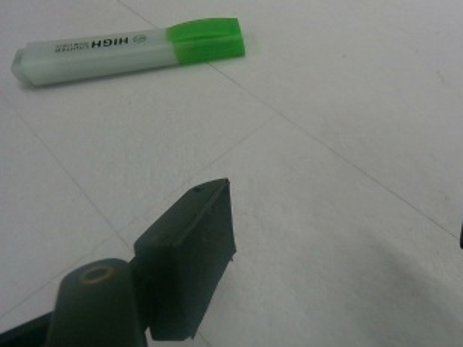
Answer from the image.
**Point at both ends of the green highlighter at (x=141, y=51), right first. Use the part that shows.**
(x=243, y=36) and (x=11, y=68)

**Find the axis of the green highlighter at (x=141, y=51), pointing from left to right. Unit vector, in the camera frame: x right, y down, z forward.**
(0.97, -0.22, -0.06)

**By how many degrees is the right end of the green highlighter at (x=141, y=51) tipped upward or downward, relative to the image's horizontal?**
8° up

